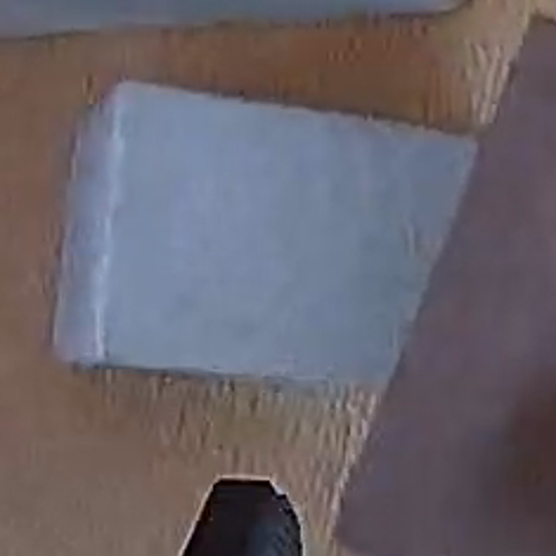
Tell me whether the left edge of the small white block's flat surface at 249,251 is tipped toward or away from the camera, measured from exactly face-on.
toward
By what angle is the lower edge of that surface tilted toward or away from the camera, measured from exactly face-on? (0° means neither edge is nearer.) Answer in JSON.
{"direction": "away", "degrees": 2}
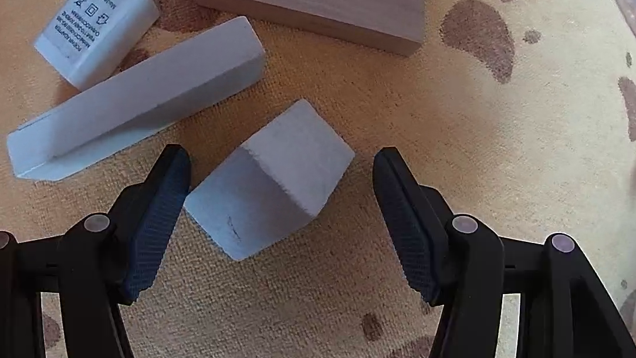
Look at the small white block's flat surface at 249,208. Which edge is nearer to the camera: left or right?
right
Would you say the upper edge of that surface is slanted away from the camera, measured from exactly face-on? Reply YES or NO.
NO
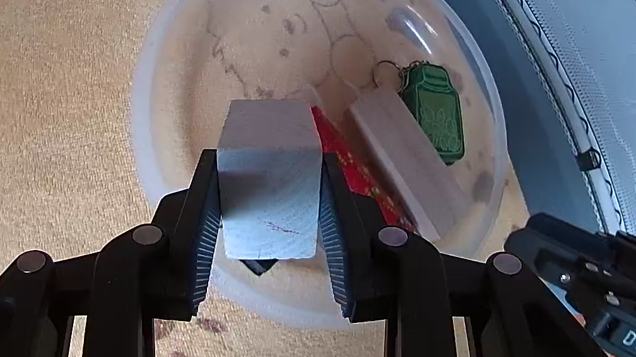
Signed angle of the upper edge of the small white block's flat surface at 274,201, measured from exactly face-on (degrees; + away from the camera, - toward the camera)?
-38
